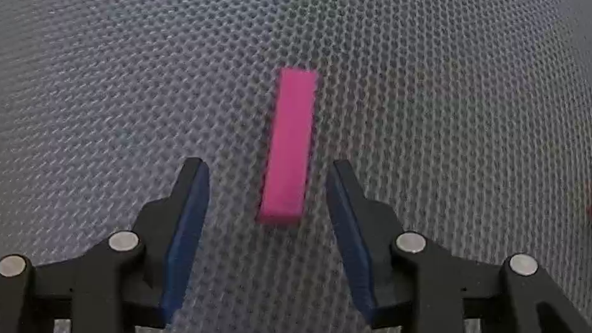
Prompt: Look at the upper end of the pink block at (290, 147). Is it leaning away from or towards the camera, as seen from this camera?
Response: away from the camera

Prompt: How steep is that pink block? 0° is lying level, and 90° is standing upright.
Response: 3°

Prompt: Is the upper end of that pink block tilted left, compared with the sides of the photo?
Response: nope

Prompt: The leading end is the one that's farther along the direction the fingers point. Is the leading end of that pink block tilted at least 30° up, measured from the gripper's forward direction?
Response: yep

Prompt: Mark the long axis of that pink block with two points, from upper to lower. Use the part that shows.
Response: (301, 69) and (277, 225)

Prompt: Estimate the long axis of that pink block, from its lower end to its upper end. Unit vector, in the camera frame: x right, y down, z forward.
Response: (0.14, -0.95, 0.29)

